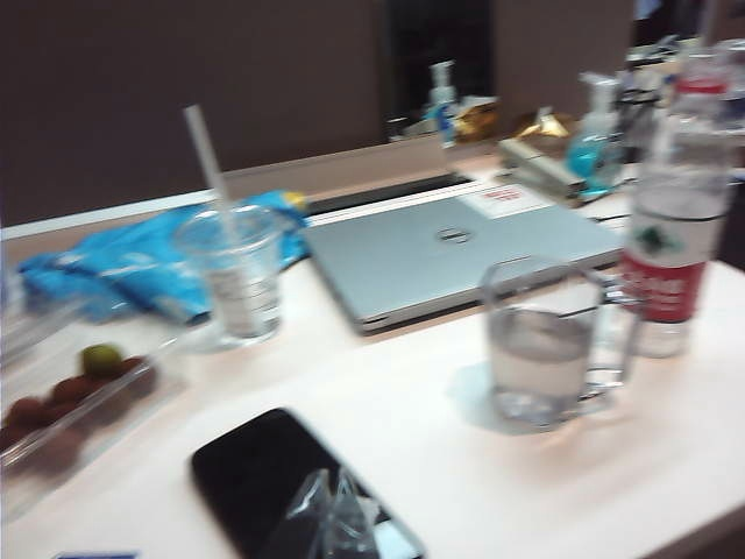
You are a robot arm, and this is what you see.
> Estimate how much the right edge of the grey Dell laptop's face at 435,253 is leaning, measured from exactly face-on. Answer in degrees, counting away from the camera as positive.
-1
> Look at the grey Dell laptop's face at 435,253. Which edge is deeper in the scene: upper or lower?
the upper edge
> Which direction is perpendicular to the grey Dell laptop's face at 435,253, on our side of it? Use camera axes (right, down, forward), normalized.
[-0.07, -0.86, -0.50]
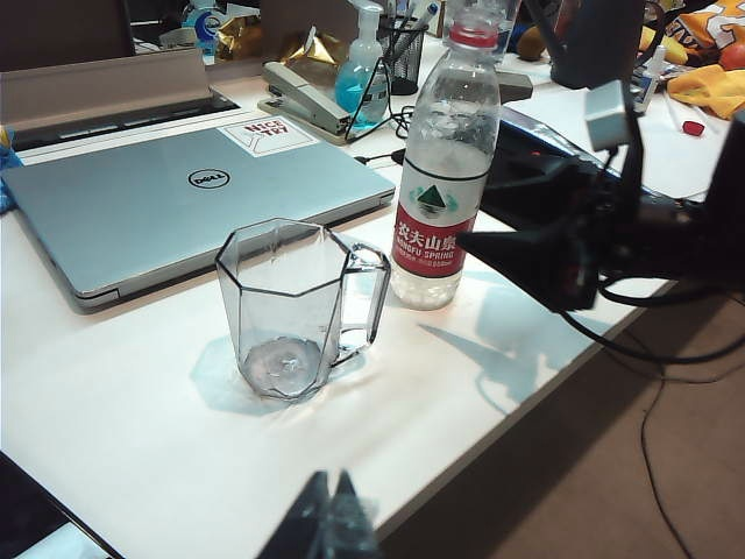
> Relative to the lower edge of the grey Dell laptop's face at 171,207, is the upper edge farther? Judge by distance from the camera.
yes
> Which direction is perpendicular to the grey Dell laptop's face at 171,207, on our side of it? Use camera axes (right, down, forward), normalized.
[0.09, -0.78, -0.62]
